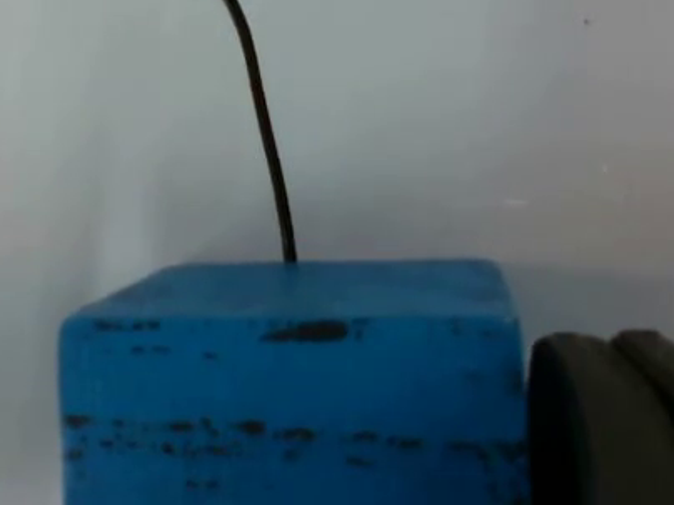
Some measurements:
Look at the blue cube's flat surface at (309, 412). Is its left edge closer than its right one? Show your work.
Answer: Normal (right, down, forward): [-0.12, 0.05, -0.99]
Result: No.
